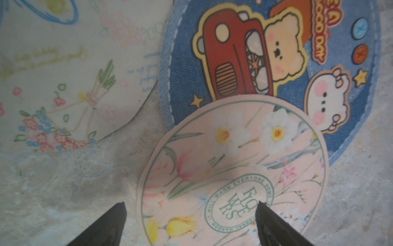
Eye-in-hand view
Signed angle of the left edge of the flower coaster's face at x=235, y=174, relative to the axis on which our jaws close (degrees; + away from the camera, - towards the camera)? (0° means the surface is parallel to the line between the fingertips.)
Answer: -8
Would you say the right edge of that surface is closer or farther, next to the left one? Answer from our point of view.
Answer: farther
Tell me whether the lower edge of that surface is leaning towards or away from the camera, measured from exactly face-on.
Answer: away
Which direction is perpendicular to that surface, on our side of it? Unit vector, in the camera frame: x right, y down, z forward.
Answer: [0.17, 0.22, -0.96]
